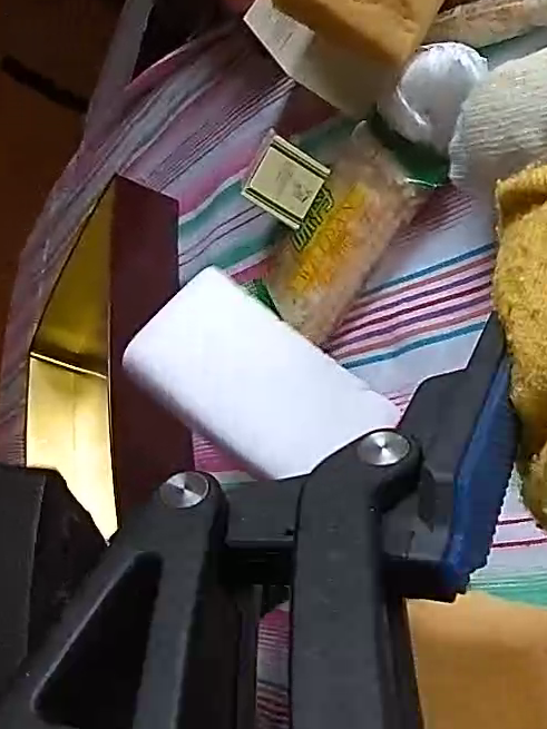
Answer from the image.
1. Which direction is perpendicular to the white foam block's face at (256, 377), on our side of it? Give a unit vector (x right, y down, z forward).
(-0.24, -0.17, -0.96)
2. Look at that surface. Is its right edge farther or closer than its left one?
closer
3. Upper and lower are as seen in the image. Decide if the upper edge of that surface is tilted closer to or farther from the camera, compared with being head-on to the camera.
farther
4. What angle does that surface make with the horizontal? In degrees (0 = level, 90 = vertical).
44 deg
